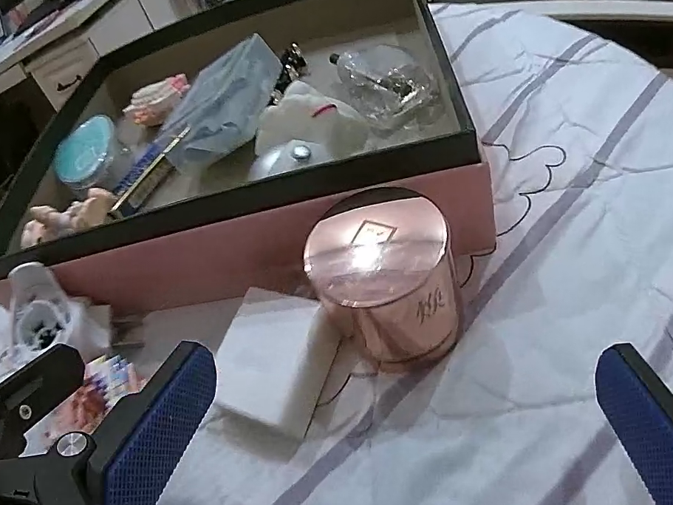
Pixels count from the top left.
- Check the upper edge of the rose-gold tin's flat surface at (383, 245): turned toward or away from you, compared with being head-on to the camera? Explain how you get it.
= Normal (right, down, forward): (-0.29, -0.56, -0.78)
Result: Away
